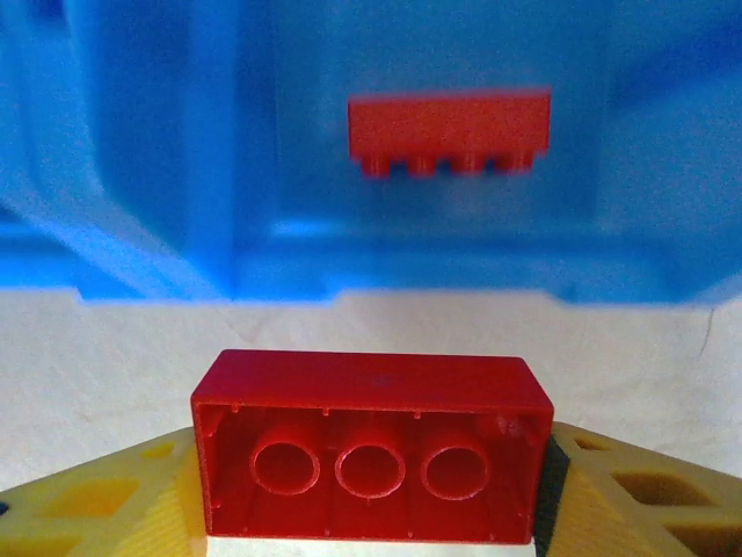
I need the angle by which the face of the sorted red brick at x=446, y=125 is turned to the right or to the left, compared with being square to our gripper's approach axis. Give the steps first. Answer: Normal (right, down, forward): (-0.06, 0.25, -0.97)
Fingers: (-0.01, -0.44, 0.90)
Result: 4 degrees to the left.
